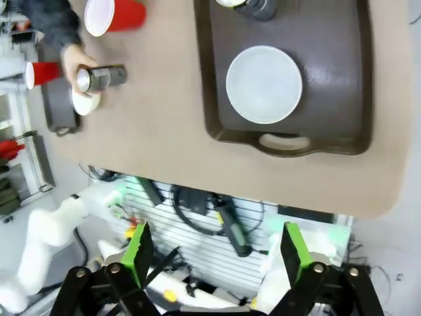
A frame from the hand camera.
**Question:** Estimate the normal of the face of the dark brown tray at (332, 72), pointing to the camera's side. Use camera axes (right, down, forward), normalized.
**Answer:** [-0.50, 0.34, -0.80]

